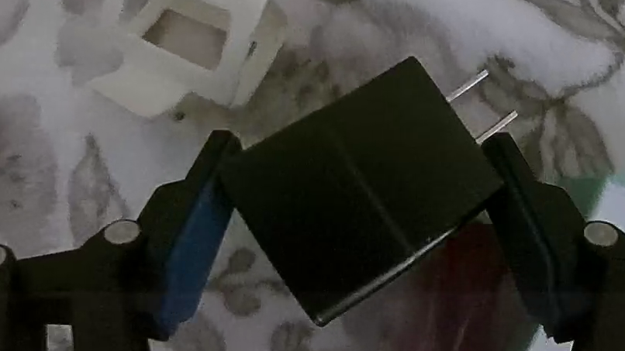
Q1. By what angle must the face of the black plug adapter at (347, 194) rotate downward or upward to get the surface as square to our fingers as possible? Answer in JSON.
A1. {"turn": "down", "degrees": 40}

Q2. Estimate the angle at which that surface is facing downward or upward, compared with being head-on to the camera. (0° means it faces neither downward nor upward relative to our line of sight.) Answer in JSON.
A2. {"direction": "up", "degrees": 4}

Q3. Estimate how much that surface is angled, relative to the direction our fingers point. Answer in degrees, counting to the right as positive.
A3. -4

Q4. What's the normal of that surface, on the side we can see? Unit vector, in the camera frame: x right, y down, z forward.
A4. x=-0.14, y=-0.10, z=-0.99

